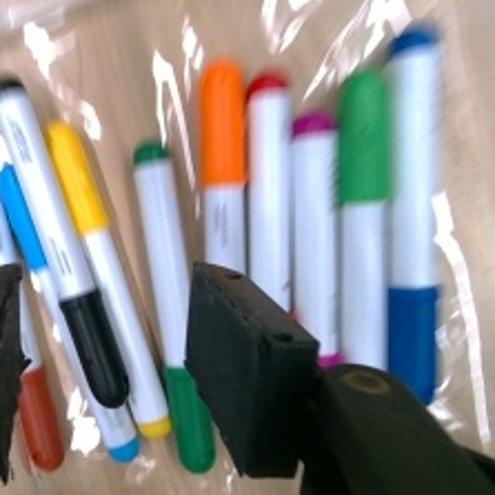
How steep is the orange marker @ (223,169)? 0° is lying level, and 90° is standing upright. 1°
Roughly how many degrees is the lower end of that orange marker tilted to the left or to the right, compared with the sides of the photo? 1° right
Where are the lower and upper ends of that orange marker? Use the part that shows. (226,272) and (221,60)
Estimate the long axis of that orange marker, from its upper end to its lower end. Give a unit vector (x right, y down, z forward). (0.02, 1.00, 0.06)
